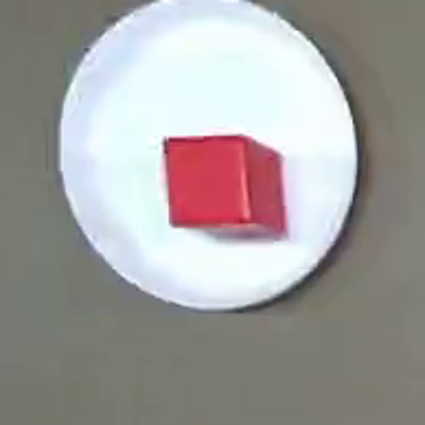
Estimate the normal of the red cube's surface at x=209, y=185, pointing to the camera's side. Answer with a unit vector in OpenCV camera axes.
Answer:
x=-0.46, y=-0.14, z=-0.87
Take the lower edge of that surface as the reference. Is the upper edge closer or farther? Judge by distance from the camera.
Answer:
farther
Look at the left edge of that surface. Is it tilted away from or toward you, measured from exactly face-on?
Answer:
away
